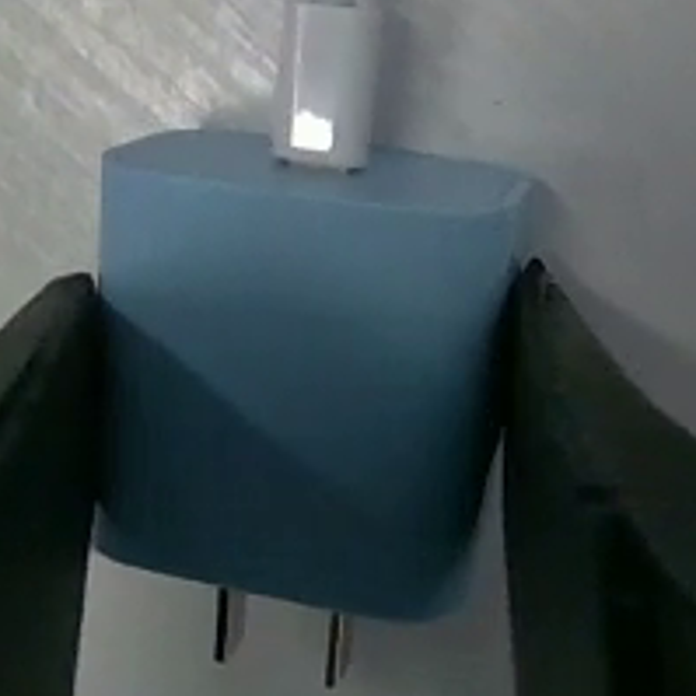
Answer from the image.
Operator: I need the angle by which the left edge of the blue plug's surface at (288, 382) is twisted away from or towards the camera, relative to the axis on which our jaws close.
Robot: away by 10°
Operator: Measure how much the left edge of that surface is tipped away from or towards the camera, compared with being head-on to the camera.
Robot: away by 14°
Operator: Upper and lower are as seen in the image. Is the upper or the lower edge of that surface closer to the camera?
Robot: upper
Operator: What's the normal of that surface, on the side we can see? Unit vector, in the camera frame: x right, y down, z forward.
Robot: x=-0.19, y=0.30, z=-0.94
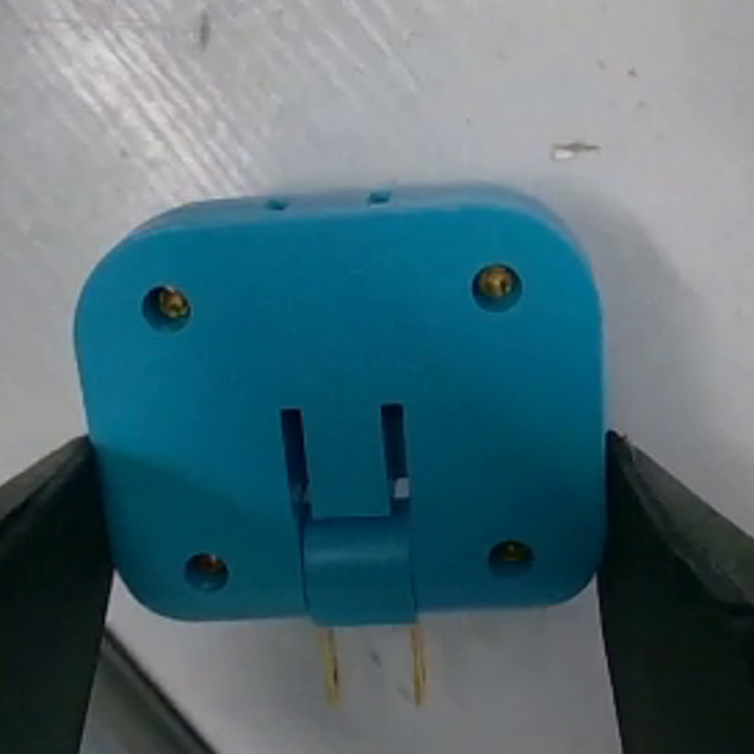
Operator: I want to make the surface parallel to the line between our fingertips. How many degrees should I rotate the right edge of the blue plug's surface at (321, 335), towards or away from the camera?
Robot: turn it away from the camera by 1°
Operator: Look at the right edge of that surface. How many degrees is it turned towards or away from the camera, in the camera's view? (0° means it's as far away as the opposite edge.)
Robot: towards by 6°
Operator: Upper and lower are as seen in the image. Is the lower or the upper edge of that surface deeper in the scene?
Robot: lower
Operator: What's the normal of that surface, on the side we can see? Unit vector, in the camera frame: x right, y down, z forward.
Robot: x=-0.05, y=0.34, z=-0.94
